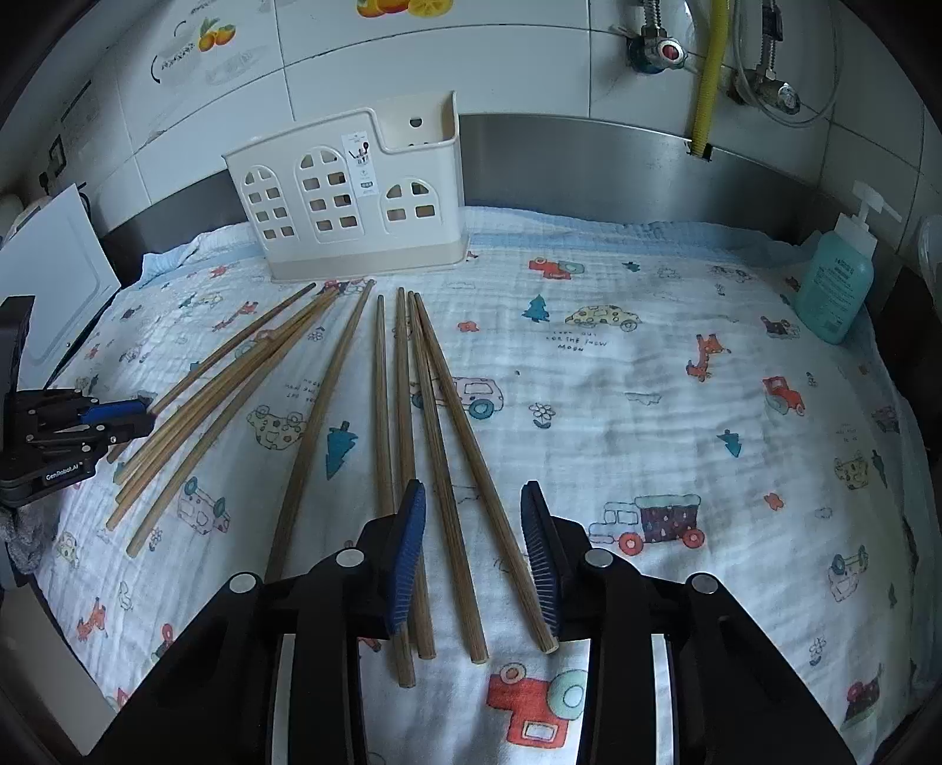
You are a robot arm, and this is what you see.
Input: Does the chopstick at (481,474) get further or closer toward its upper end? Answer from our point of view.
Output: Further.
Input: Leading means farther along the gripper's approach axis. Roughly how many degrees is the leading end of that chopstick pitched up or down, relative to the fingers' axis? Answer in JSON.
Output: {"direction": "up", "degrees": 35}
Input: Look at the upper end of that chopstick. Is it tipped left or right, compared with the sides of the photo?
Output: Left.
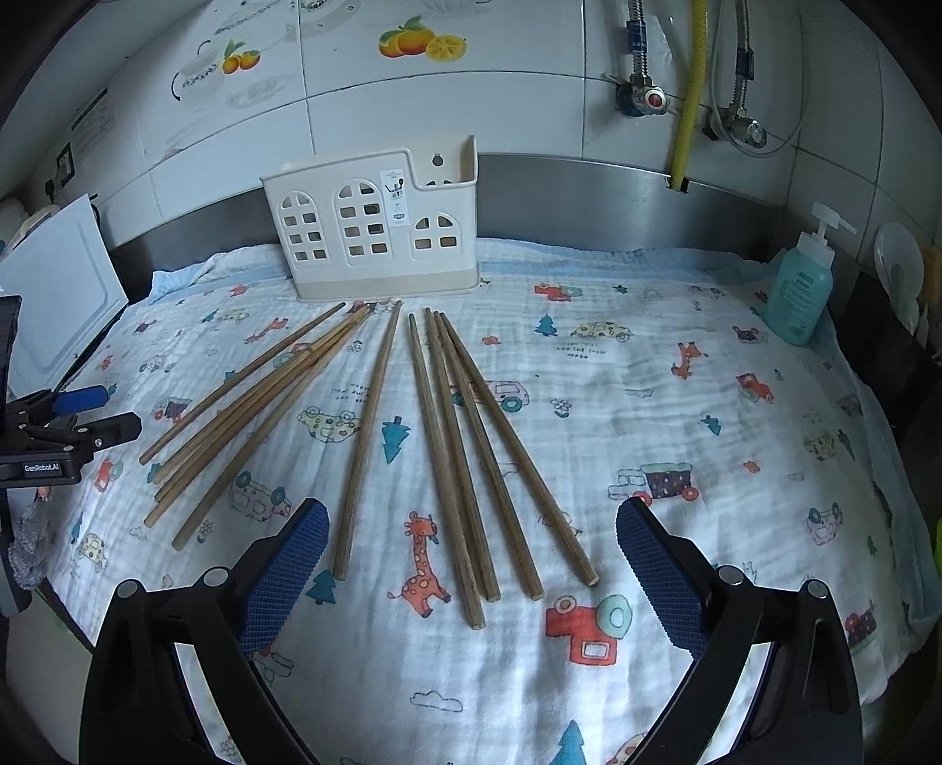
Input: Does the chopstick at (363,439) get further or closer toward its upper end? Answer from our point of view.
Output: Further.
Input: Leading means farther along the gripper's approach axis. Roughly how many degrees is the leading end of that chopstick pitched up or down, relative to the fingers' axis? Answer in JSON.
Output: {"direction": "up", "degrees": 32}
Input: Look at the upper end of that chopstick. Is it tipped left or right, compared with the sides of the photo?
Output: Right.
